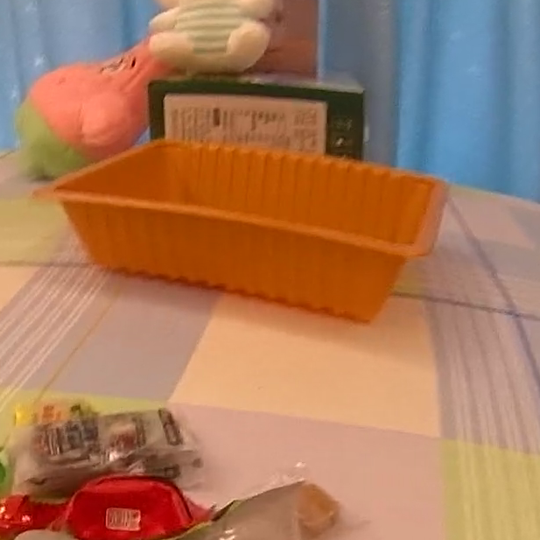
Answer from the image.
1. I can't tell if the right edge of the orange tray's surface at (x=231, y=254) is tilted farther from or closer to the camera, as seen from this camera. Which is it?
Closer to the camera.
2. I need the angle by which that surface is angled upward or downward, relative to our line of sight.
42° downward.
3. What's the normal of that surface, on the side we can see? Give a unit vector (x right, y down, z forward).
x=-0.34, y=0.63, z=-0.70
